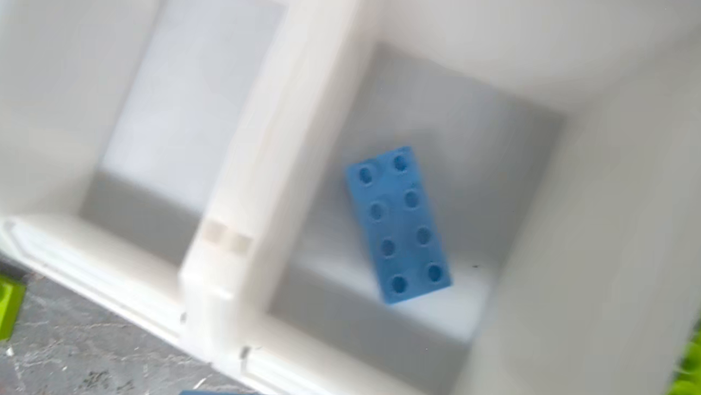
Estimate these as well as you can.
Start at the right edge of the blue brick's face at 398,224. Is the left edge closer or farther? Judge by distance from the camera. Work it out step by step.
Normal (right, down, forward): x=0.07, y=-0.17, z=-0.98
Result: closer

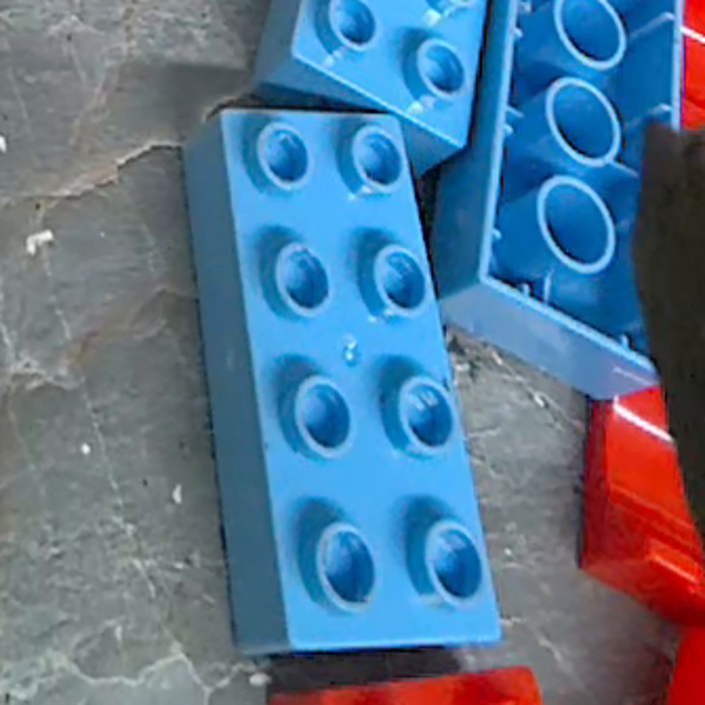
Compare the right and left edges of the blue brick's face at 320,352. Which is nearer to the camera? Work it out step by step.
Normal (right, down, forward): x=0.41, y=-0.22, z=-0.88
Result: left

